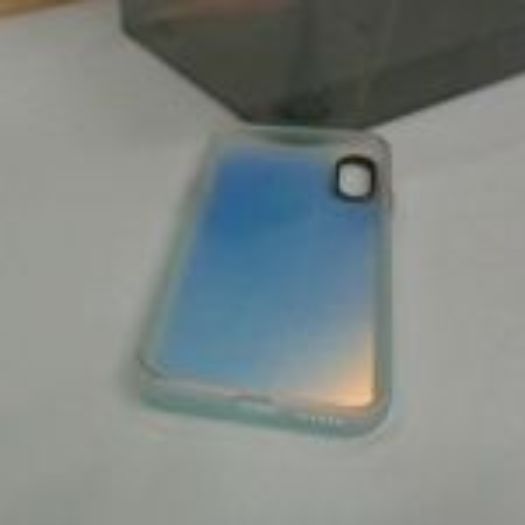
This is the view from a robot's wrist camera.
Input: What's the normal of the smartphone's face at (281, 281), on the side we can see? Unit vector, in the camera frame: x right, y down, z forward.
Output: (0.05, -0.76, -0.64)
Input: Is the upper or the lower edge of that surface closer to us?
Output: lower
